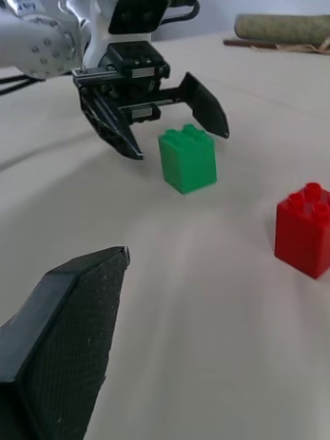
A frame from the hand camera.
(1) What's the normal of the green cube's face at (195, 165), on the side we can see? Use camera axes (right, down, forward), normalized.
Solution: [0.47, 0.45, -0.76]
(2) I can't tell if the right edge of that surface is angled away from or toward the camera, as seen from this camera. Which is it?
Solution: away
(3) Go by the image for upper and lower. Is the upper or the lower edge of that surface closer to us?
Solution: upper
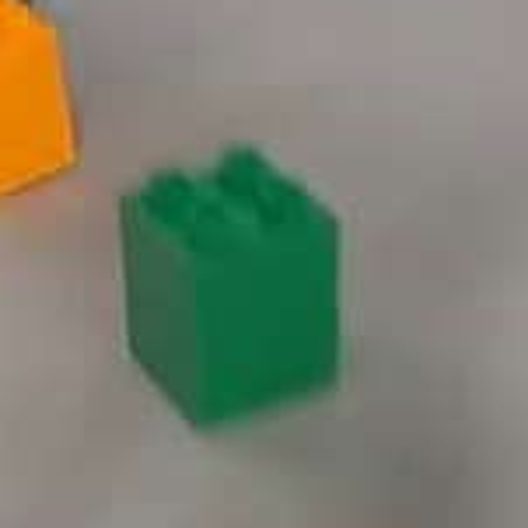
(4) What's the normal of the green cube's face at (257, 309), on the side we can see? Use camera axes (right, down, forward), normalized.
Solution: [0.52, 0.43, -0.74]
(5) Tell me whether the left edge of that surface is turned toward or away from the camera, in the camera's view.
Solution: toward
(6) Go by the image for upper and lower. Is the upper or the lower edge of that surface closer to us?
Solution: upper
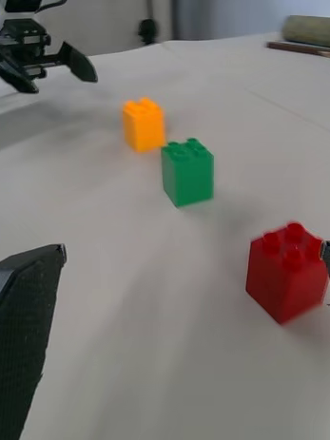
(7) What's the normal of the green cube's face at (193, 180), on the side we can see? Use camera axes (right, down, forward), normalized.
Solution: [0.33, 0.54, -0.78]
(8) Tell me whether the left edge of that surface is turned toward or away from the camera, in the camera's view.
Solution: toward
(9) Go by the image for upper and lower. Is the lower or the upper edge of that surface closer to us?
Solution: upper
